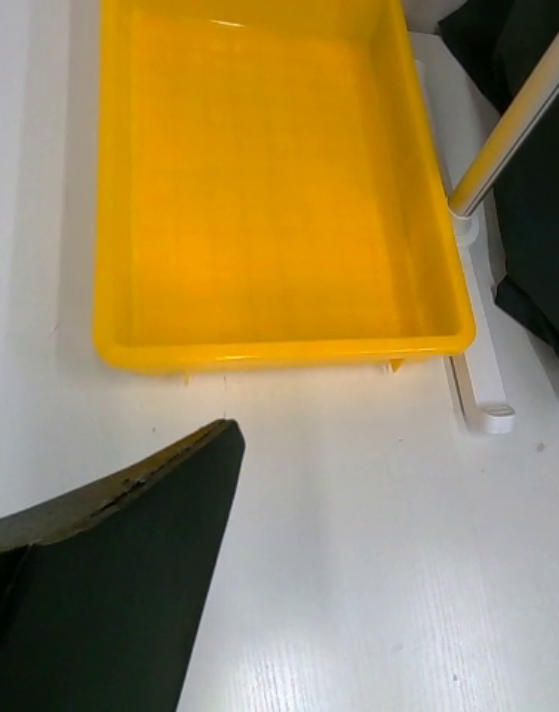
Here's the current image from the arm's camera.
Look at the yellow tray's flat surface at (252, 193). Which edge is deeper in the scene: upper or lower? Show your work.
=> Normal (right, down, forward): [0.11, -0.36, -0.93]
Result: Upper
